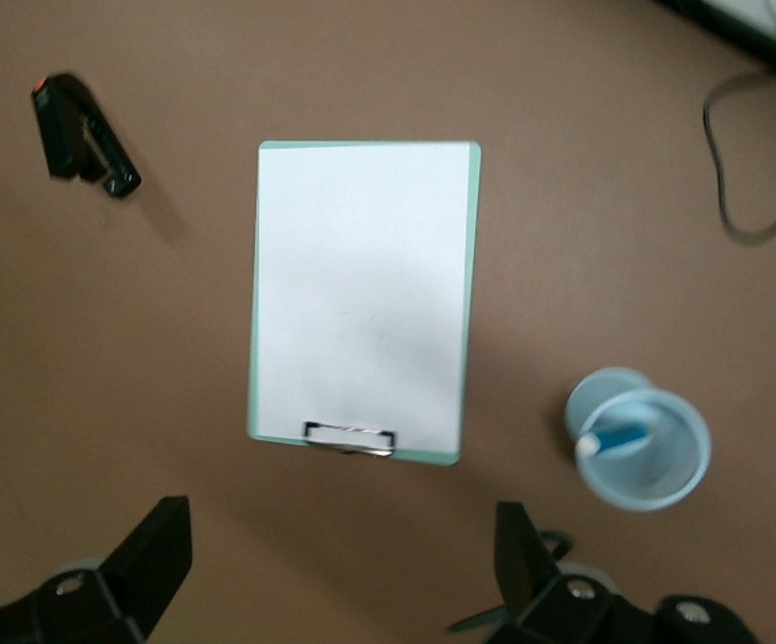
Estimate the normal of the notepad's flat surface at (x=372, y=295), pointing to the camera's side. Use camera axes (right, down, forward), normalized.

(-0.20, 0.07, -0.98)

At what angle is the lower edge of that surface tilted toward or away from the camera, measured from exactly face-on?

Away by 1 degree.

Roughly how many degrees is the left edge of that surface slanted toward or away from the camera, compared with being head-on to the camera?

Away by 13 degrees.

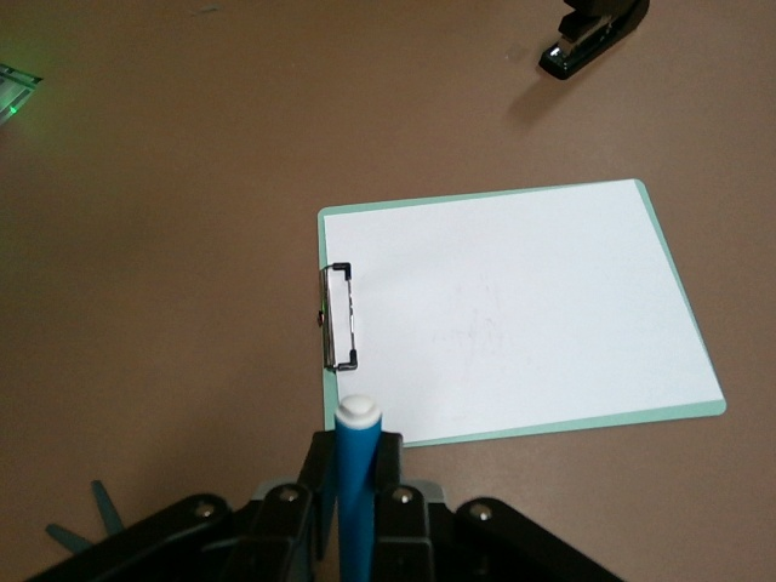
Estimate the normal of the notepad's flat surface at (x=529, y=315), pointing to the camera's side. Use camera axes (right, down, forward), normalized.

(-0.03, -0.41, -0.91)

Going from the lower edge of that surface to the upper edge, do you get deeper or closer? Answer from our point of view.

Deeper.

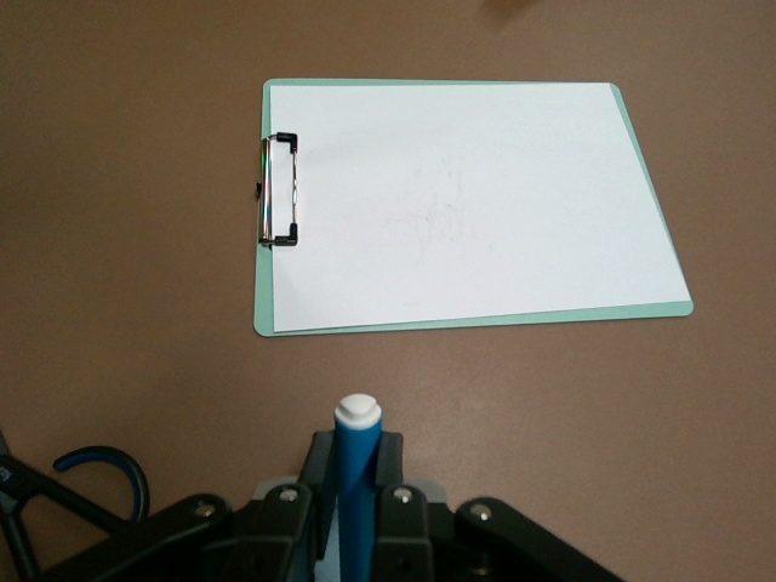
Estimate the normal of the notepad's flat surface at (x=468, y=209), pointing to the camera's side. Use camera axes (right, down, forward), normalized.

(0.09, -0.39, -0.92)

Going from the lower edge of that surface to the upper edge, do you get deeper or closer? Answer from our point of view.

Deeper.

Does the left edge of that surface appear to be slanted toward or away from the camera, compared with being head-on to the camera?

Toward.

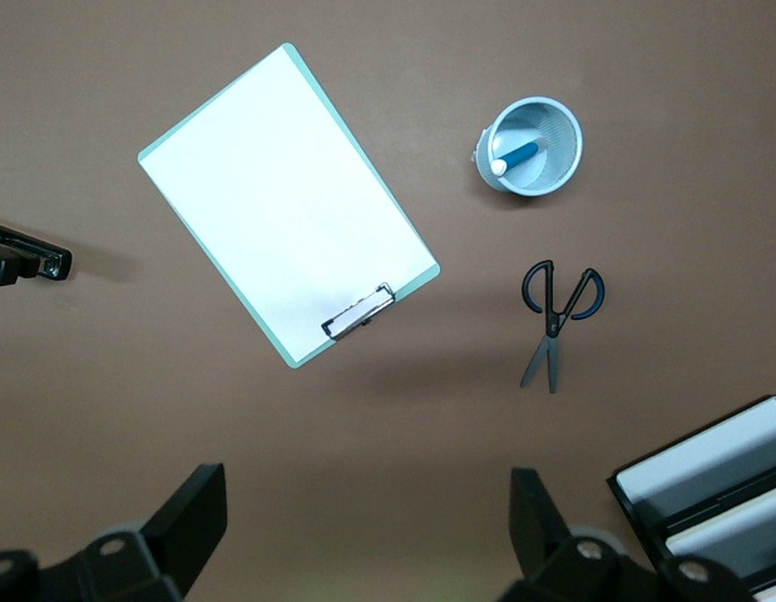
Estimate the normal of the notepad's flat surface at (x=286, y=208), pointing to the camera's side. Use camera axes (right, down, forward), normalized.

(-0.05, 0.17, -0.98)

